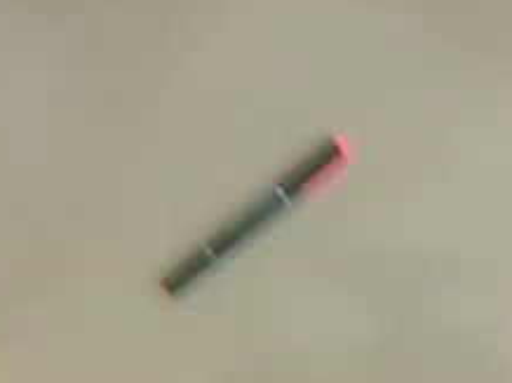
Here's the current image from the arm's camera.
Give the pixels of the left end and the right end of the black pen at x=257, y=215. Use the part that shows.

x=163, y=289 and x=351, y=142

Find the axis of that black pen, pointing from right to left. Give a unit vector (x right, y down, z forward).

[-0.79, 0.61, -0.07]

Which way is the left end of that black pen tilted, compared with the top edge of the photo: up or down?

down

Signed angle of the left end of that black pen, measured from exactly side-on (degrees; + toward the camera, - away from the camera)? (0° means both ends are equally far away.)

3

